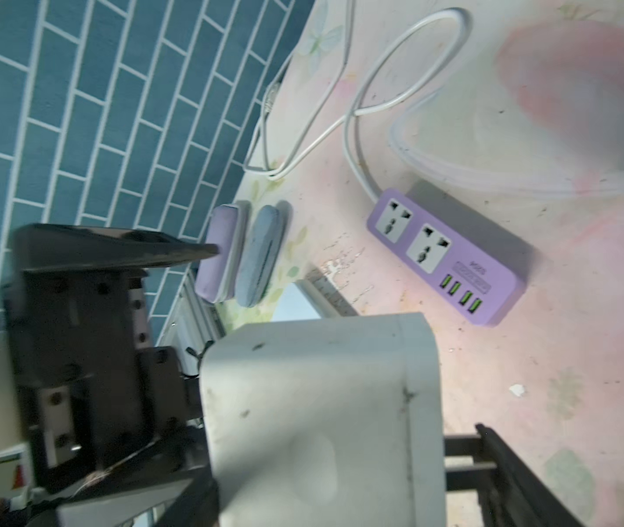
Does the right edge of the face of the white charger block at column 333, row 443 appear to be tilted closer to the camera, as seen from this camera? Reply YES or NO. YES
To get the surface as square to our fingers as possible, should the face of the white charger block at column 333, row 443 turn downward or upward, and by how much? turn it downward by 19°
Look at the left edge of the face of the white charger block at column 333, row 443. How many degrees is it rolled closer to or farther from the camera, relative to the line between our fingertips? farther from the camera by 4°
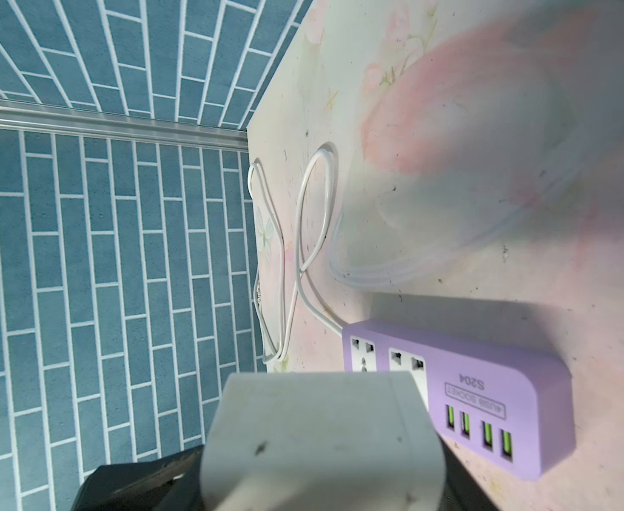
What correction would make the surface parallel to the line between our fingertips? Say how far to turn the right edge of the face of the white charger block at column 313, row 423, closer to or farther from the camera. 0°
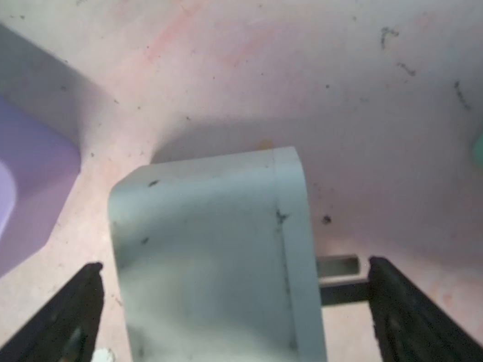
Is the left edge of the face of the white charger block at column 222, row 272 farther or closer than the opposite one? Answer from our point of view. farther
